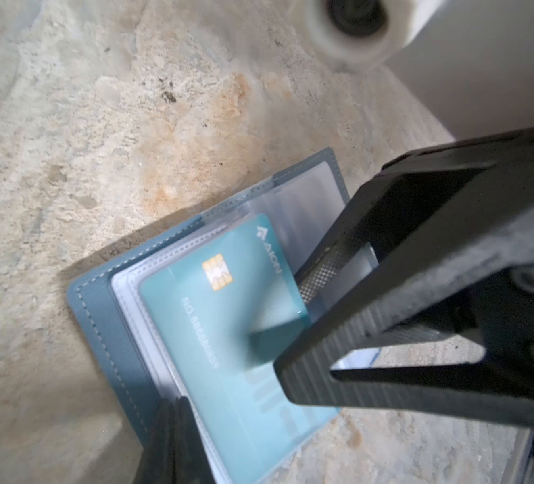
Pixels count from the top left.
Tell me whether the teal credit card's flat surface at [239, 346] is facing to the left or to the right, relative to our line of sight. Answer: to the right
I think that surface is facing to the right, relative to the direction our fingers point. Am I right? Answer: yep
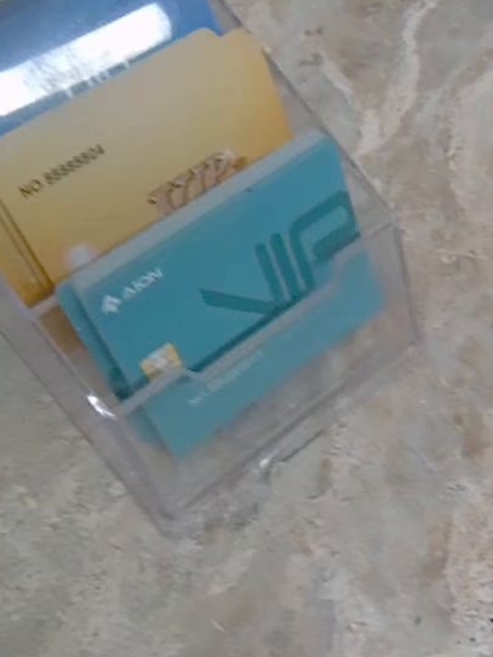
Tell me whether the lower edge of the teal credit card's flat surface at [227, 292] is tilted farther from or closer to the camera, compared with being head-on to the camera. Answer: farther from the camera
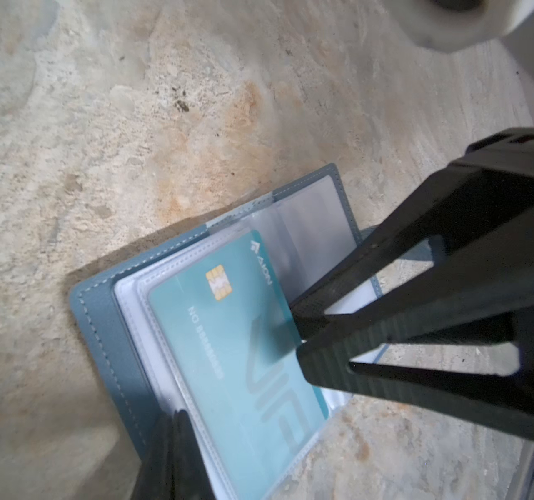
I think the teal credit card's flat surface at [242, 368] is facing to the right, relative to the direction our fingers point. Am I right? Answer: yep
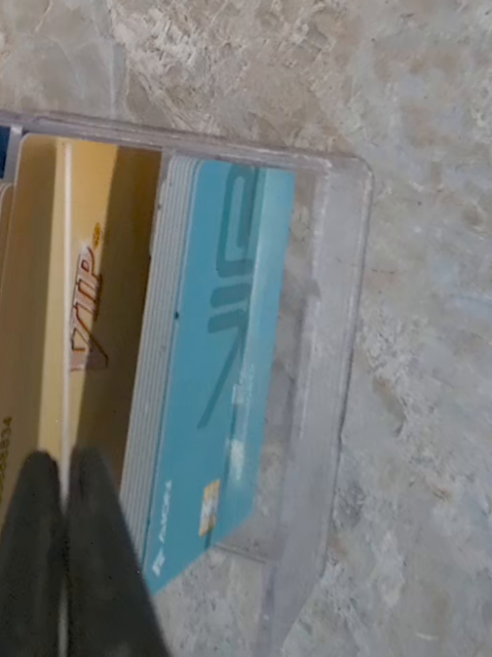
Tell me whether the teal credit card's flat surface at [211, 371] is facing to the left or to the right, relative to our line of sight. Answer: to the right
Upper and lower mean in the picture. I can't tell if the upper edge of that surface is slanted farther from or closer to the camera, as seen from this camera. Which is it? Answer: closer to the camera
